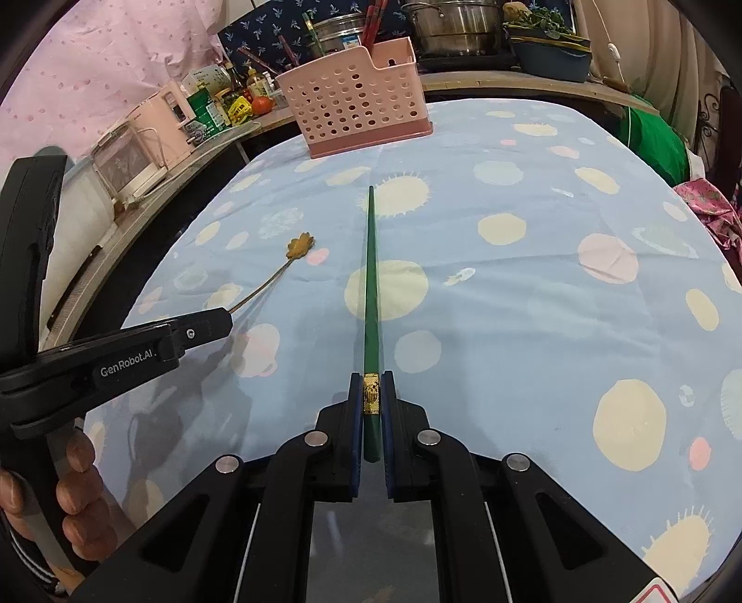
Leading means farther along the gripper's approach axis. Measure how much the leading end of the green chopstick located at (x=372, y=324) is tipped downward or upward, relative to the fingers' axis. up by 32 deg
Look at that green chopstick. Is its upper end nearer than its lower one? no
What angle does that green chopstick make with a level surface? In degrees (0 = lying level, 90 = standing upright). 5 deg
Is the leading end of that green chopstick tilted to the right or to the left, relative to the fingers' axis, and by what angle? left by 1 deg
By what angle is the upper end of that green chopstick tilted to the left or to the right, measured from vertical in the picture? left by 1 deg
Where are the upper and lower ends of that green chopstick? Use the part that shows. (x=371, y=186) and (x=373, y=462)
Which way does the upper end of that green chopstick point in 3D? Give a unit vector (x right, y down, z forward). (0.00, -0.71, 0.71)
